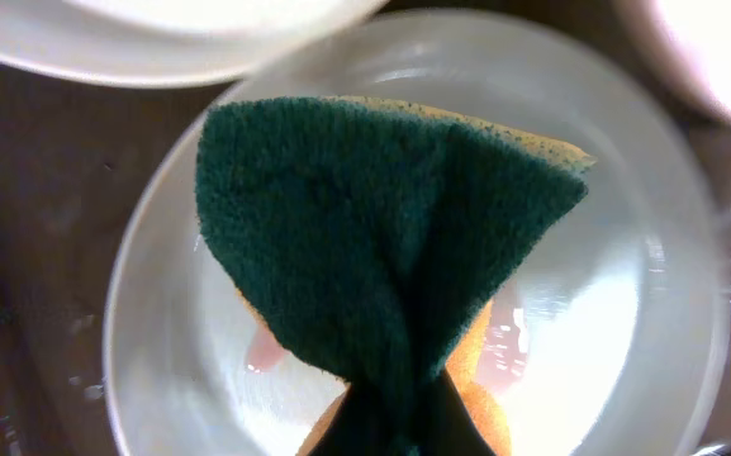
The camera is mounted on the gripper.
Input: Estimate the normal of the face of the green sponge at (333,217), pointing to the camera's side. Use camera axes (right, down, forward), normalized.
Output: x=-0.09, y=0.21, z=-0.97
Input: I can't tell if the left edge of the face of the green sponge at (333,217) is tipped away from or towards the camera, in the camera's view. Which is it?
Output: Away.
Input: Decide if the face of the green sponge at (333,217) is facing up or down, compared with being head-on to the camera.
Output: Down.
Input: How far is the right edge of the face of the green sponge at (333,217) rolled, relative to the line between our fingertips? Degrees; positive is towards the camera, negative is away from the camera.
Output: -1
